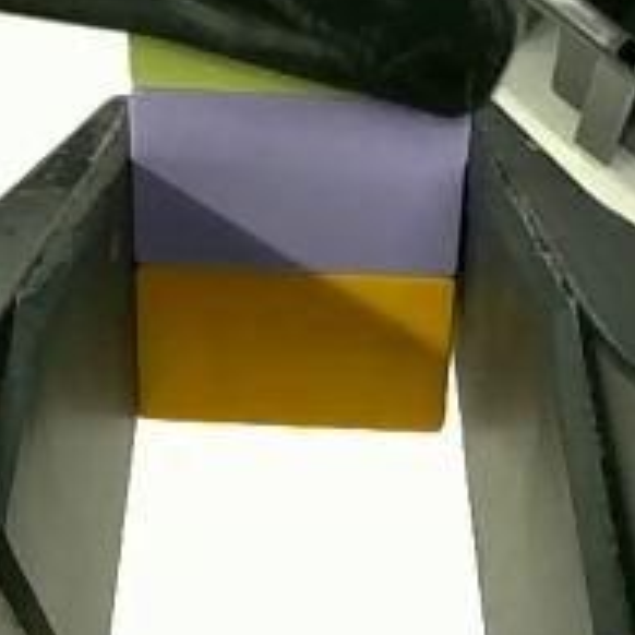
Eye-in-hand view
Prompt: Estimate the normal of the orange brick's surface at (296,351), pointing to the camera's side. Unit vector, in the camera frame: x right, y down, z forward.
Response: x=-0.01, y=0.60, z=-0.80

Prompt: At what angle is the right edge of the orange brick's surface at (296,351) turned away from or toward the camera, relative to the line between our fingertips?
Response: 0 deg

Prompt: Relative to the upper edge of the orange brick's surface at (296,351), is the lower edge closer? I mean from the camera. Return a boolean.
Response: false

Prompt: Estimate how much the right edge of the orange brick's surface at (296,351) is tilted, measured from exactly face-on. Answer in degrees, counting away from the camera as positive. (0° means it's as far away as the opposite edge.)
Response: -1

